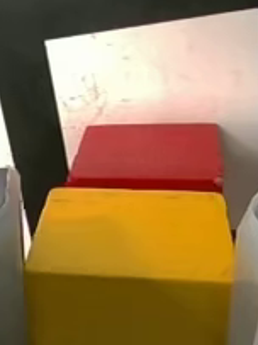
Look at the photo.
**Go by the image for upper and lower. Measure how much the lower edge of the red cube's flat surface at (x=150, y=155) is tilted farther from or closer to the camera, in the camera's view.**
68° closer to the camera.

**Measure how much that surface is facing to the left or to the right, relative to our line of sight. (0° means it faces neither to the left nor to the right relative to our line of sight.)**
1° to the left.

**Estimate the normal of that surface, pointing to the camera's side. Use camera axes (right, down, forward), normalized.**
[-0.02, -0.92, -0.39]

